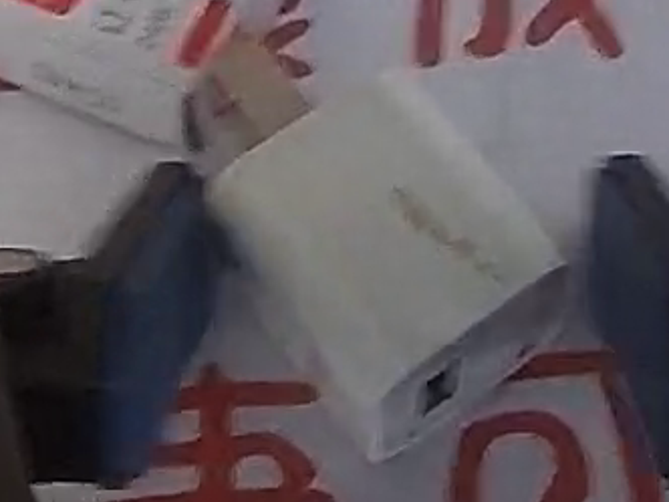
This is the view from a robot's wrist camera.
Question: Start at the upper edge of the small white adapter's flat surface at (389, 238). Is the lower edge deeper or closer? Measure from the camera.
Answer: closer

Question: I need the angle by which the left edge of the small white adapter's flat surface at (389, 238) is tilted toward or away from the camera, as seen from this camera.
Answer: away by 1 degree

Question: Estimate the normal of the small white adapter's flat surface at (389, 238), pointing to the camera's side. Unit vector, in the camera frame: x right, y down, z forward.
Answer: [-0.04, -0.39, -0.92]

